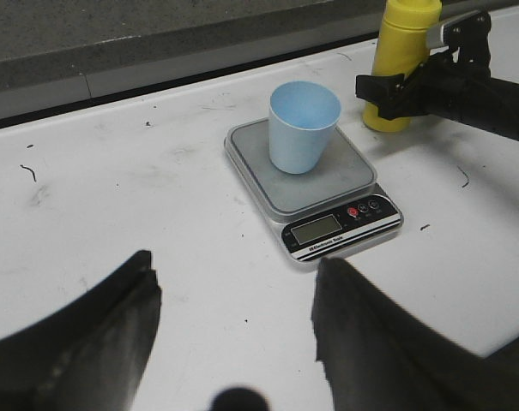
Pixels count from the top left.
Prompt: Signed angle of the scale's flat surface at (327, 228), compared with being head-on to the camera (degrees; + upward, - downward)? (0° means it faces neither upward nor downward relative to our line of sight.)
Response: 29

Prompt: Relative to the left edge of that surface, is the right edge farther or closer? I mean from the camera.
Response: Farther

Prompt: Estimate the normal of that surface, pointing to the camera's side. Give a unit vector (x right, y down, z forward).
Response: [0.16, -0.51, -0.85]

